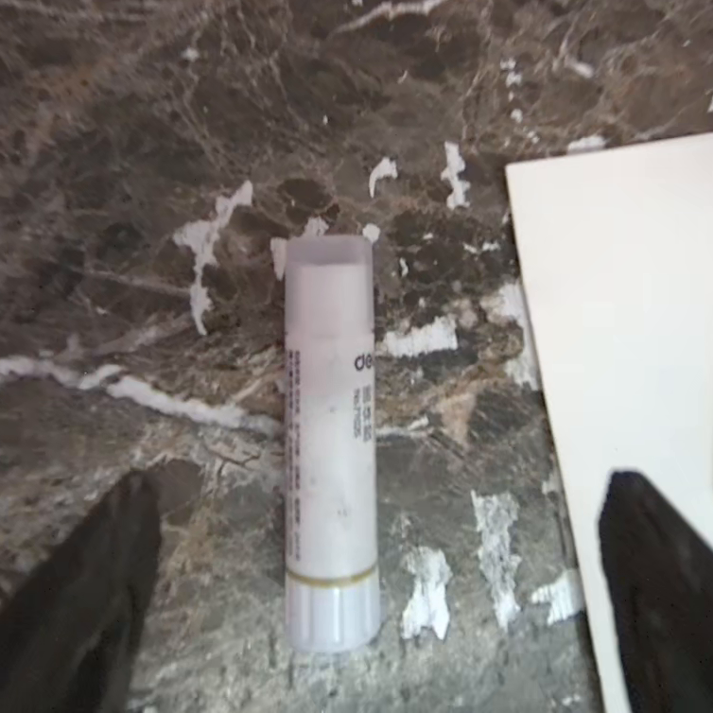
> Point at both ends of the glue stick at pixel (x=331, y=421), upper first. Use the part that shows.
(x=331, y=233) and (x=331, y=654)
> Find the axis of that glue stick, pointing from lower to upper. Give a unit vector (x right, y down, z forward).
x=-0.01, y=-0.99, z=-0.12
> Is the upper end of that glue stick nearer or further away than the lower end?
nearer
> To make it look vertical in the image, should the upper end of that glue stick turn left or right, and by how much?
0°
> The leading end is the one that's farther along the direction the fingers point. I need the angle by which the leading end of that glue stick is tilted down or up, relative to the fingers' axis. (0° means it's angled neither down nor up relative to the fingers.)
up by 53°
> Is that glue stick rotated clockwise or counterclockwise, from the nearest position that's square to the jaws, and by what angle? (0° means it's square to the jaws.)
counterclockwise by 1°
